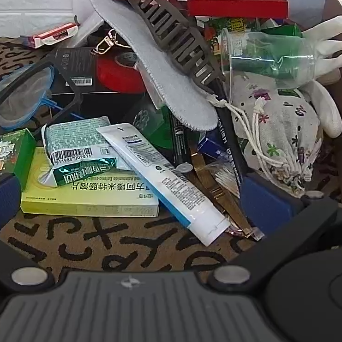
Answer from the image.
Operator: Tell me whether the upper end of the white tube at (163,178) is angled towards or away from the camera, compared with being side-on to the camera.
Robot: Away from the camera
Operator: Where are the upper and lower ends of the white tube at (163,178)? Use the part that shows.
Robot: (107,119) and (219,235)
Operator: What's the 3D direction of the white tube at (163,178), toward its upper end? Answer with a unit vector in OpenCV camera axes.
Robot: x=-0.68, y=-0.68, z=0.27
